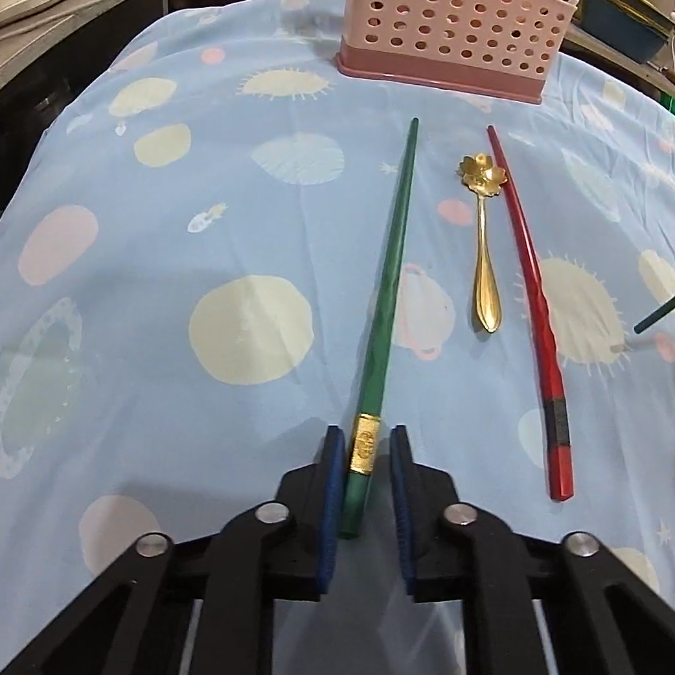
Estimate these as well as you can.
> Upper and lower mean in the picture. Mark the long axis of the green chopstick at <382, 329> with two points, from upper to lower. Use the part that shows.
<414, 118> and <347, 539>
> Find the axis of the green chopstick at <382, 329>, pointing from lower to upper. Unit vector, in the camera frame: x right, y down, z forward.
x=0.19, y=-0.85, z=0.50
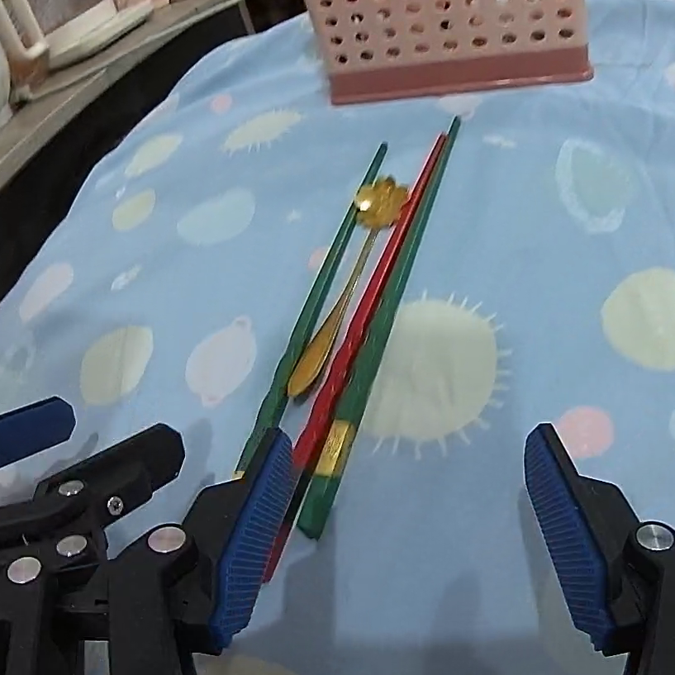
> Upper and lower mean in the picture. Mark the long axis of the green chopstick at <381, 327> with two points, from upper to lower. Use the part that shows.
<458, 118> and <306, 536>
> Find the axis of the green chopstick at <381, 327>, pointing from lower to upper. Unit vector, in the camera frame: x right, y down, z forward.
x=0.33, y=-0.79, z=0.52
